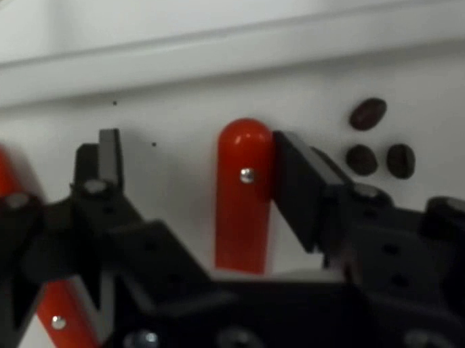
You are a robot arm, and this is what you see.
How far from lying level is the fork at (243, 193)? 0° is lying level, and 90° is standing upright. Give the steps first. Ends: lower (240, 273); upper (246, 118)
Axis, upper to lower (right, down, forward): x=-0.04, y=0.93, z=0.35
Up: x=0.20, y=0.27, z=-0.94
Result: 5°
